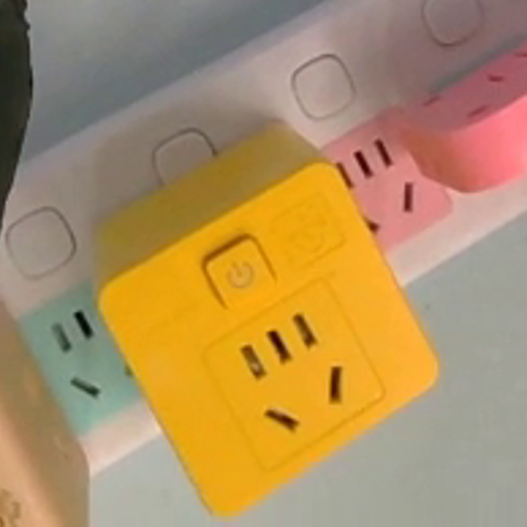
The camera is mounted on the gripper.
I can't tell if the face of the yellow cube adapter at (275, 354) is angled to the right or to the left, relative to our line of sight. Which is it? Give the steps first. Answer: Normal (right, down, forward): (0.16, 0.25, -0.96)
Result: right
